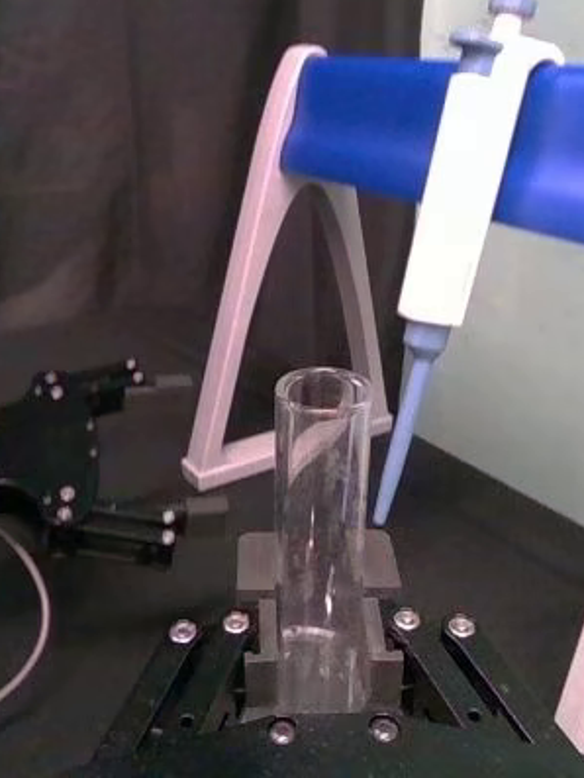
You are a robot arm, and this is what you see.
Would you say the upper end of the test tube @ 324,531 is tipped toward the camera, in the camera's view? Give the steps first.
Ends: upper 328,367; lower 319,714
Axis, lower to upper (right, down, forward): [0.01, -0.93, -0.37]
Result: Yep

